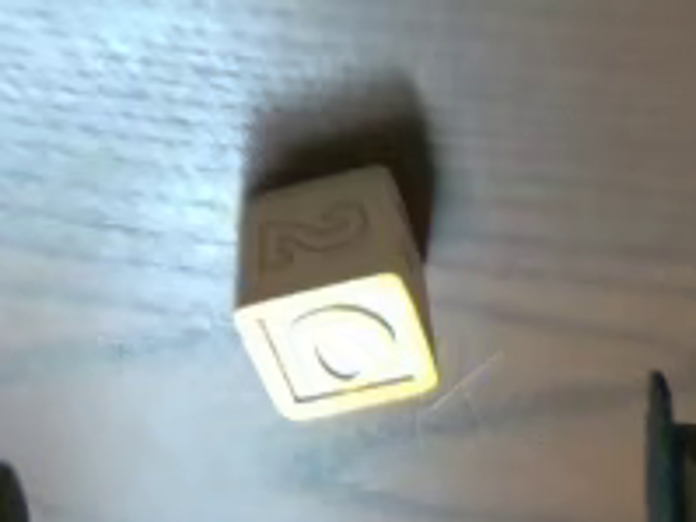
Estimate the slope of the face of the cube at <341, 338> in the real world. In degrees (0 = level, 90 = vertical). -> 1°
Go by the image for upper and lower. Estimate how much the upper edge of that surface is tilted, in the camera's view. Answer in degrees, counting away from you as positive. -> -44
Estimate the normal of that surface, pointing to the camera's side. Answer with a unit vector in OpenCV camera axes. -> (0.03, 0.65, -0.76)
